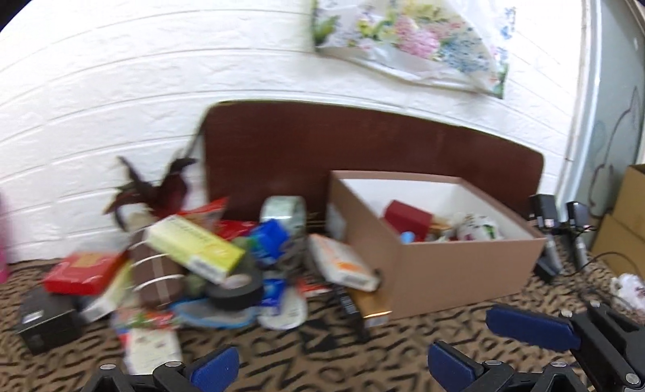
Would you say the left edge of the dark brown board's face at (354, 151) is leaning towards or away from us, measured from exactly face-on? Towards us
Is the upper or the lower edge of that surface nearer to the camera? The upper edge
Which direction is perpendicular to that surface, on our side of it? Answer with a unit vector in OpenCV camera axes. [0.27, 0.29, -0.92]
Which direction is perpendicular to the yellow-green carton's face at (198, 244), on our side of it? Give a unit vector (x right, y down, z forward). [0.47, -0.85, -0.25]
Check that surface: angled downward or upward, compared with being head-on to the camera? Upward
